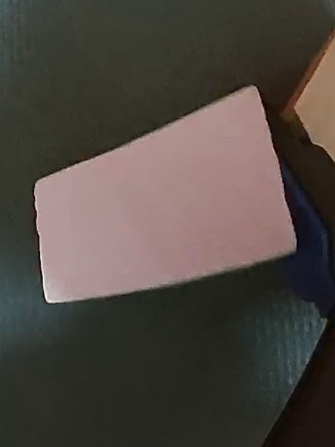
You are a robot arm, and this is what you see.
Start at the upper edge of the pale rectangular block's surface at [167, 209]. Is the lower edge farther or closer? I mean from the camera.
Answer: Closer
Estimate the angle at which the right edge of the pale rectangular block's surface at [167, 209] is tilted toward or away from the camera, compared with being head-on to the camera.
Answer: 32 degrees toward
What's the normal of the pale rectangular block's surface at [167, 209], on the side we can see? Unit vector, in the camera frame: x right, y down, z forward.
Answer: [-0.51, -0.21, -0.84]
